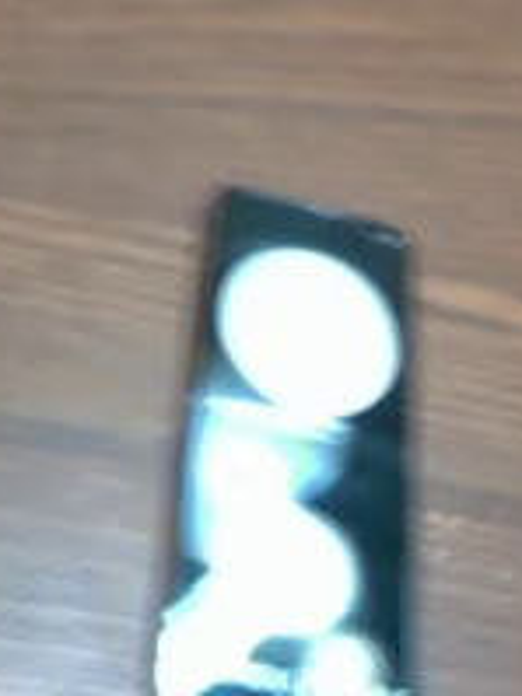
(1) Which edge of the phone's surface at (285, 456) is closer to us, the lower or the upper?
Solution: Lower
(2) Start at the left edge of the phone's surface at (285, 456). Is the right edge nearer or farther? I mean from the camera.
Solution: Farther
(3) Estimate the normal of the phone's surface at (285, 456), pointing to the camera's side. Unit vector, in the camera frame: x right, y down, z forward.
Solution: x=0.31, y=-0.42, z=-0.85
